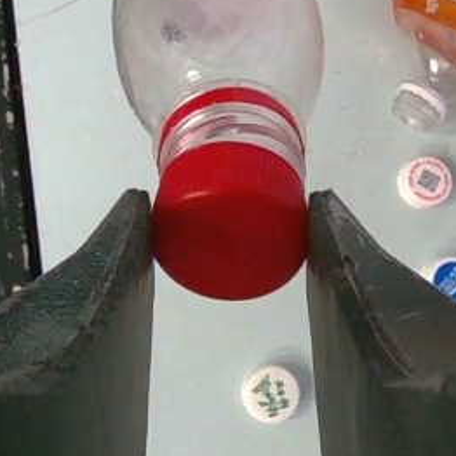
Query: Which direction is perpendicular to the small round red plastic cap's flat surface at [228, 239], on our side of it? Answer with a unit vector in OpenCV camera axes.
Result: x=0.04, y=0.51, z=-0.86
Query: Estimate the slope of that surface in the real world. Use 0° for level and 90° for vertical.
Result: 37 degrees.
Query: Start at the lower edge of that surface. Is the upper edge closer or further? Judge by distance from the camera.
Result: Closer.
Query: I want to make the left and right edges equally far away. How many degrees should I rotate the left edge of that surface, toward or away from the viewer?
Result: Turn it 2 degrees away from the viewer.
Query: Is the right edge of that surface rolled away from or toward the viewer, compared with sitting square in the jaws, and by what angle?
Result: 3 degrees away from the viewer.
